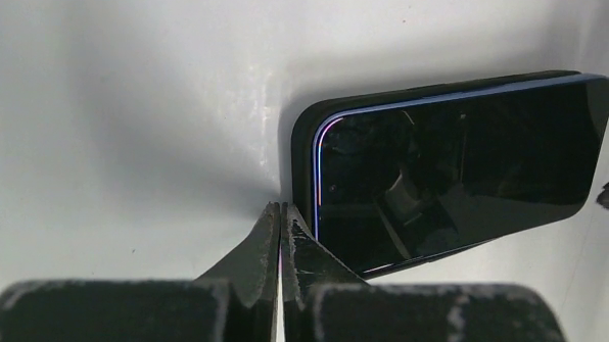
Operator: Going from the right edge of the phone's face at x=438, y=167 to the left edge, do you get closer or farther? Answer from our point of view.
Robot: Closer.
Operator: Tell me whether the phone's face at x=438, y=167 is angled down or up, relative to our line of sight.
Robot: Down.
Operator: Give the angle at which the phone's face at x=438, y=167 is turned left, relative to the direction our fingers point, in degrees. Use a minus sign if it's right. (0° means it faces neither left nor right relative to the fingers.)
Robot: -22
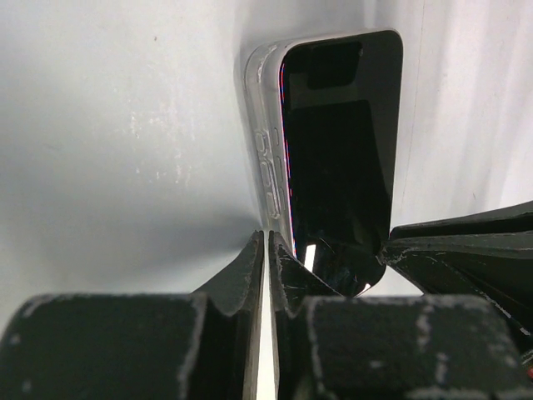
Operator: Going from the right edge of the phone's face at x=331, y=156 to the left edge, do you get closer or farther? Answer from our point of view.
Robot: Closer.
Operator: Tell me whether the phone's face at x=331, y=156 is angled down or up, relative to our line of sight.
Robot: Down.
